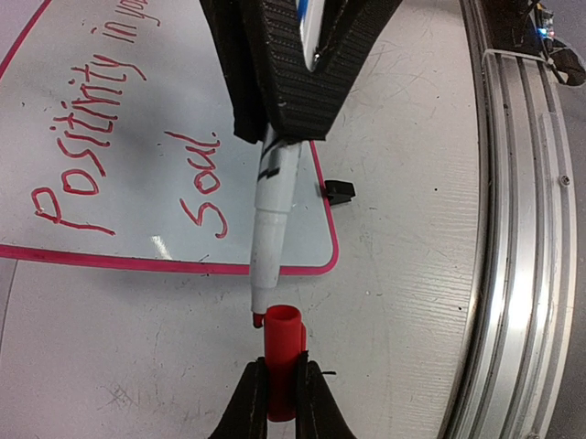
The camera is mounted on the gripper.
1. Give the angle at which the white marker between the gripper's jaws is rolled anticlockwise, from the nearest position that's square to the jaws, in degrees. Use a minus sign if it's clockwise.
-8
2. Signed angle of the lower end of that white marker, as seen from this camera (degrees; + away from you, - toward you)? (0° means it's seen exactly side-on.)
16
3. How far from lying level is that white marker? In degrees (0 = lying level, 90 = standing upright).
28°.
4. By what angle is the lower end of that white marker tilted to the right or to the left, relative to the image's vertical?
To the left by 7°.
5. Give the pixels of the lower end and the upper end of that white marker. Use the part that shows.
column 257, row 327 and column 283, row 127
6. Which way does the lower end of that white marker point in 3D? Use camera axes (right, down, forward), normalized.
(-0.14, 0.96, 0.22)
